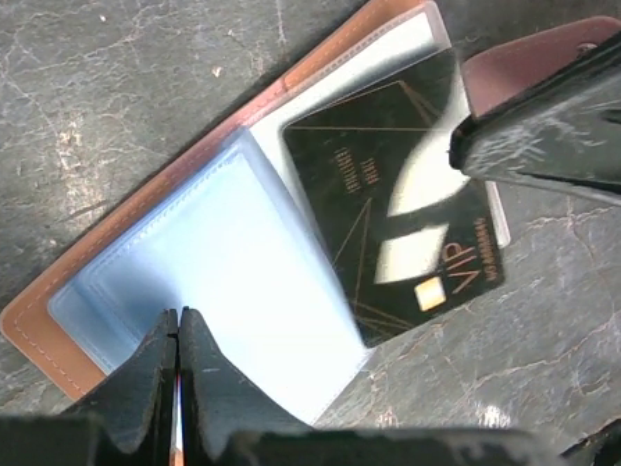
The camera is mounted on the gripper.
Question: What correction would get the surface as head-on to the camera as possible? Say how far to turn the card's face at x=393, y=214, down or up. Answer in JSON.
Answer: {"turn": "up", "degrees": 15}

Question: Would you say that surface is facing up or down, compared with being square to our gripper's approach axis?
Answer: up

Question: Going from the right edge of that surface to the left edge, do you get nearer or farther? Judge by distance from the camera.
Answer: nearer

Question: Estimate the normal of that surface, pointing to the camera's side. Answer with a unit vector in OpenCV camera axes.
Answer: [0.45, 0.23, -0.86]

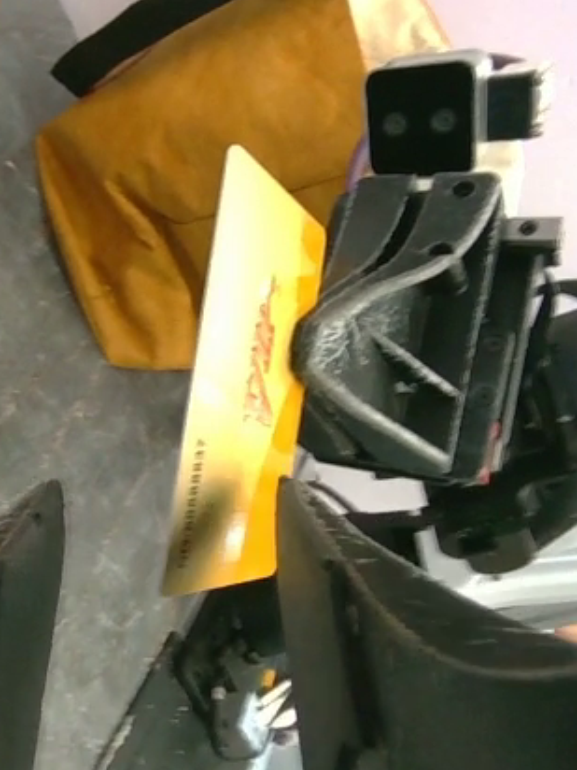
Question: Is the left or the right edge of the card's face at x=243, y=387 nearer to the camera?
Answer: the left edge

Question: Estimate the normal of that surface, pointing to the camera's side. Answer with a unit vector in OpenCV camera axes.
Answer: [0.90, 0.08, -0.43]

